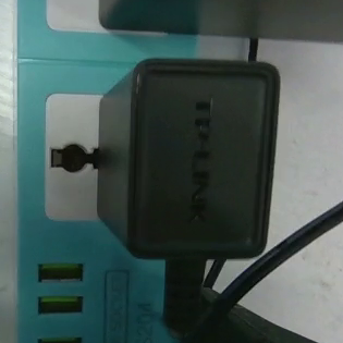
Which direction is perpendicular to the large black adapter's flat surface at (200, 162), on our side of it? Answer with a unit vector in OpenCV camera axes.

[0.27, 0.04, -0.96]

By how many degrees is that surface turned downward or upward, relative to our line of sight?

down by 2°

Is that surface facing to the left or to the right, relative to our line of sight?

right

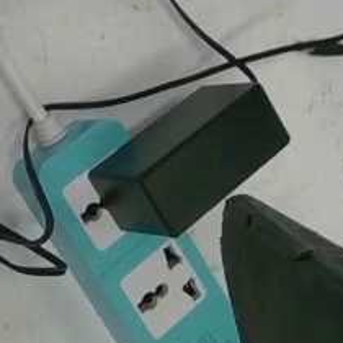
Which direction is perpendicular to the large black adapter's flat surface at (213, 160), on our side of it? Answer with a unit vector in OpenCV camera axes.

[0.52, 0.01, -0.86]

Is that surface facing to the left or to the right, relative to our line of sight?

right

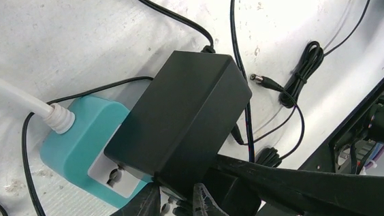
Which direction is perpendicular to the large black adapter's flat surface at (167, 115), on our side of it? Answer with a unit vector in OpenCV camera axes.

[-0.37, -0.56, -0.75]

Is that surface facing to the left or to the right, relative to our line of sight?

left

